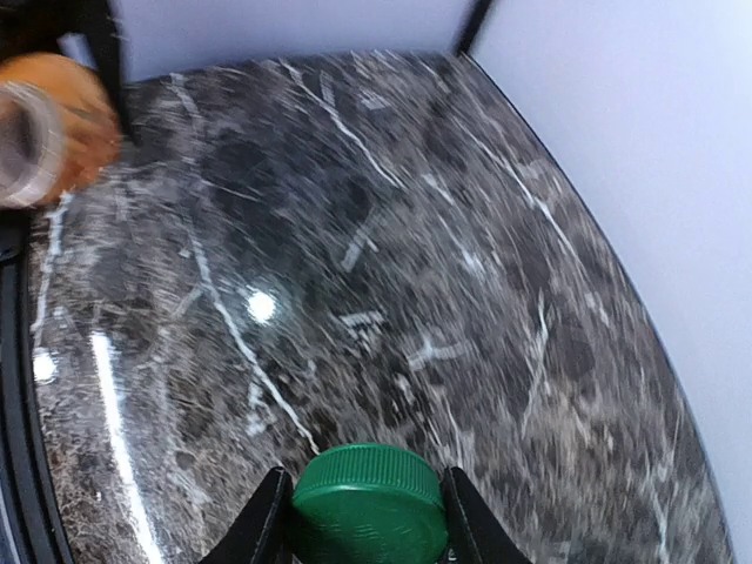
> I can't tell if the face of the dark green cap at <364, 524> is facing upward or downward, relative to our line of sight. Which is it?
downward
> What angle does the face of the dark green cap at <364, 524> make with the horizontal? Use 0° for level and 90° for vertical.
41 degrees
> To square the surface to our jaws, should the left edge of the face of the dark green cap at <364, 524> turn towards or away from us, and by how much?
turn it towards us by 5 degrees
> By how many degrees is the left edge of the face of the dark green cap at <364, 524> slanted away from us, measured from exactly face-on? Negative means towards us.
7
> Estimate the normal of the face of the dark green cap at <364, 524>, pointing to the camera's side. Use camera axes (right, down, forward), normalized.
(-0.06, 0.17, -0.98)
